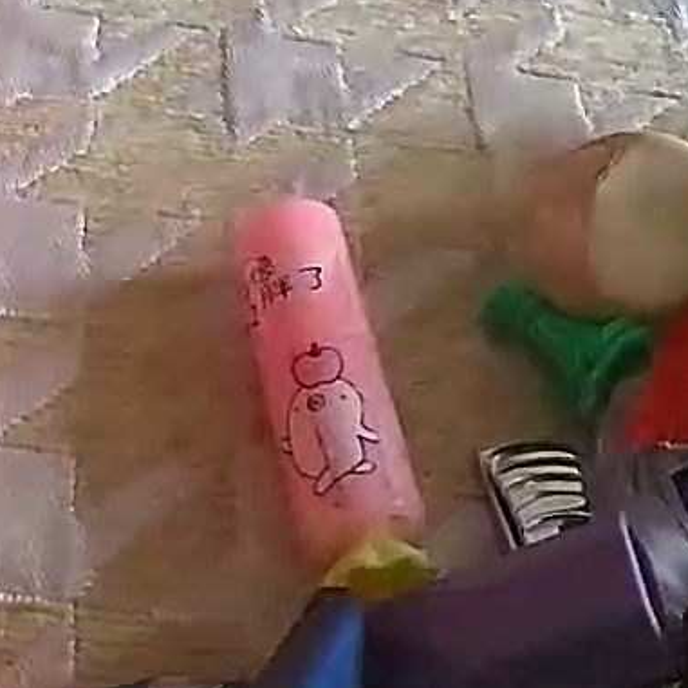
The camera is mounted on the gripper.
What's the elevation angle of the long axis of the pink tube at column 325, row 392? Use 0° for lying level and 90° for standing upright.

3 degrees

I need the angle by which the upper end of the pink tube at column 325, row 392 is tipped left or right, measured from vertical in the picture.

left by 14 degrees

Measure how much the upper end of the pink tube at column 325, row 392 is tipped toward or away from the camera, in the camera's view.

away from the camera by 29 degrees

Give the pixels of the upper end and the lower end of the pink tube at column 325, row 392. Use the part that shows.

column 279, row 198 and column 374, row 586

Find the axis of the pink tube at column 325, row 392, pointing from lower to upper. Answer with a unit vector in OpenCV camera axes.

[-0.21, -0.84, 0.50]

